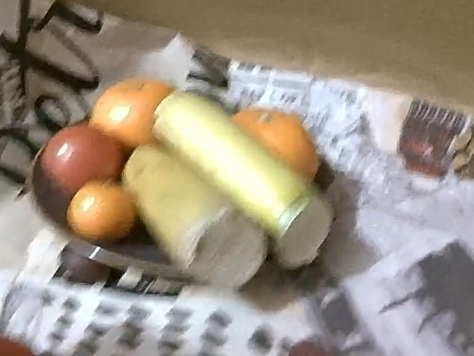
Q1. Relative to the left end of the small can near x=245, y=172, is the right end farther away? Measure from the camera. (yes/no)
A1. No

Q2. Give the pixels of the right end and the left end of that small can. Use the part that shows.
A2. x=323, y=249 and x=161, y=102

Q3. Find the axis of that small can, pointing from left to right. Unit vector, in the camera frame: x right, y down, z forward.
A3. [0.63, 0.57, -0.53]

